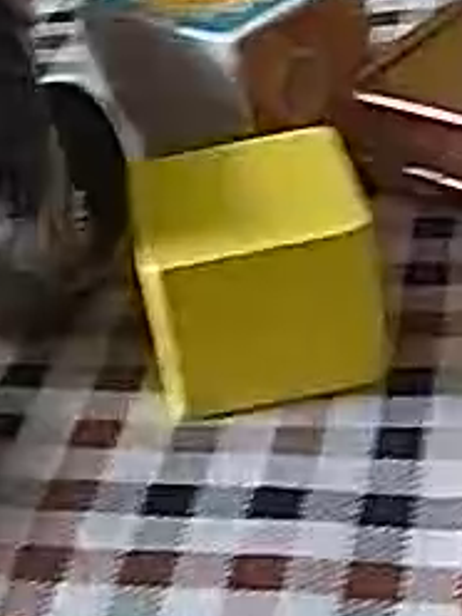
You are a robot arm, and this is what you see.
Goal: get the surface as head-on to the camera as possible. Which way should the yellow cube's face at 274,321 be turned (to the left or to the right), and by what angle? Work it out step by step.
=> Normal (right, down, forward): [0.12, 0.50, -0.86]
Result: turn it 10 deg left
